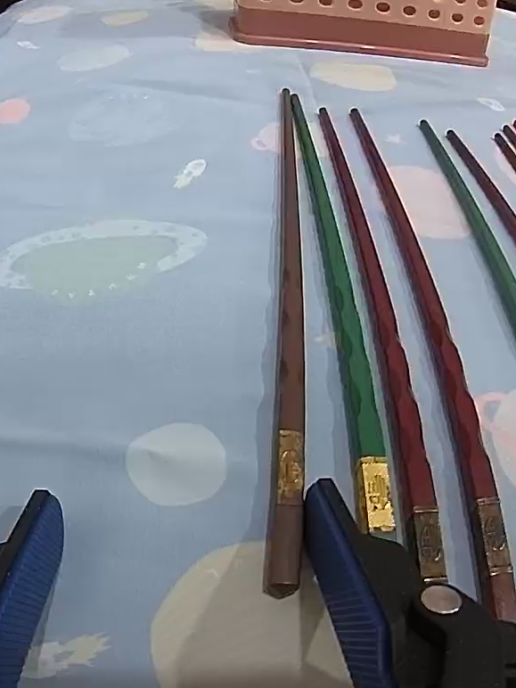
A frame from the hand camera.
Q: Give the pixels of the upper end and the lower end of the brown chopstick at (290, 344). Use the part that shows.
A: (284, 90) and (280, 597)
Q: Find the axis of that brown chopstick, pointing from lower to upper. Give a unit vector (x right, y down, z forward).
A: [0.04, -0.77, 0.64]
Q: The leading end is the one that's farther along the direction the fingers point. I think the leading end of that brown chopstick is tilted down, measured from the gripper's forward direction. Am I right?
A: nope
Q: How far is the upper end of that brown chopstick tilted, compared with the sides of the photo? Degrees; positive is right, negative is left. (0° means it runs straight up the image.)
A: 0
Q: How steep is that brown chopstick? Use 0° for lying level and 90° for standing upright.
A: 0°
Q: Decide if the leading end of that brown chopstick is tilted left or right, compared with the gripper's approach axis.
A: right
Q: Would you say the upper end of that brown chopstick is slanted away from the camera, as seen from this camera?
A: yep
